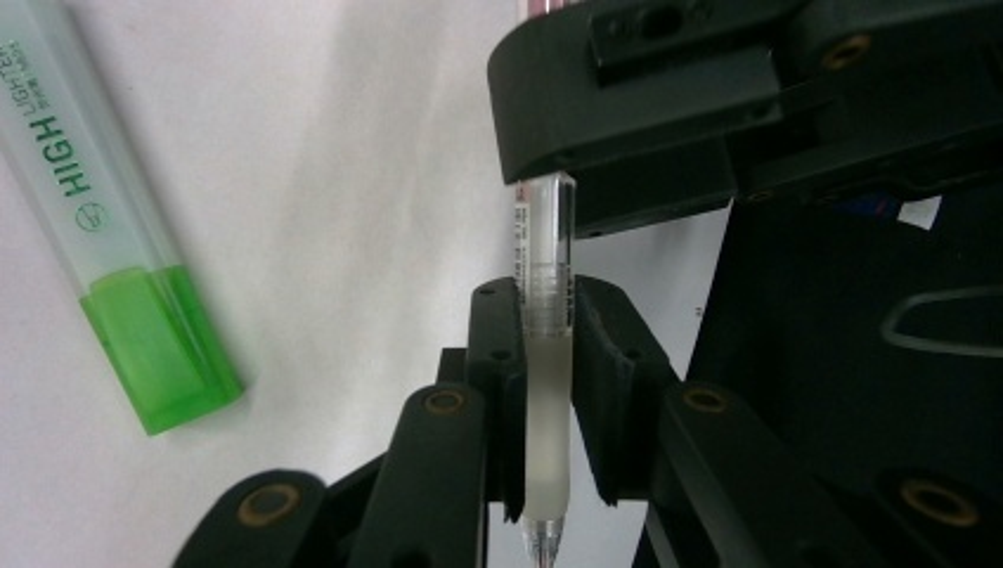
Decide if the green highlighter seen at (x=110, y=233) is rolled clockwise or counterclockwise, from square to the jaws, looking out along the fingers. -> Counterclockwise.
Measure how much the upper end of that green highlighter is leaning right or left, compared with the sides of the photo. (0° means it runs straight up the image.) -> 23 deg left.
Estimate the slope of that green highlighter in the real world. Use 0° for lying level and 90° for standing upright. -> 0 deg.
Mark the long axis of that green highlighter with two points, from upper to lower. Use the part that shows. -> (x=7, y=0) and (x=188, y=420)
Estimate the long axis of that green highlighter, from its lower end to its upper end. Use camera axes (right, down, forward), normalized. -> x=-0.32, y=-0.94, z=-0.11
